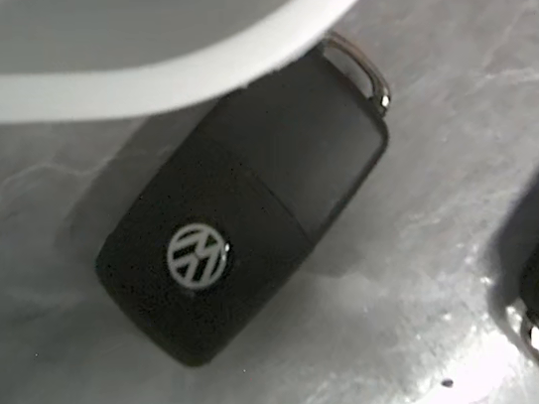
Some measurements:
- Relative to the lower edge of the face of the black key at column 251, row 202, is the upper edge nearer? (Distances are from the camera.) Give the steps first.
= Normal (right, down, forward): x=0.07, y=0.16, z=-0.98
Result: yes
